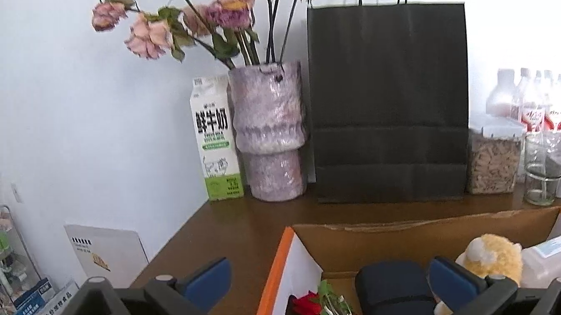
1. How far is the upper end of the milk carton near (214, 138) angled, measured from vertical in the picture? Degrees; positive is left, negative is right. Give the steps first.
Ends: upper (203, 76); lower (227, 199)
Result: 11
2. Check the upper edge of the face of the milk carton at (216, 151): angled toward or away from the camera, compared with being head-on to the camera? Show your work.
Normal (right, down, forward): x=-0.02, y=0.27, z=-0.96
Result: toward the camera
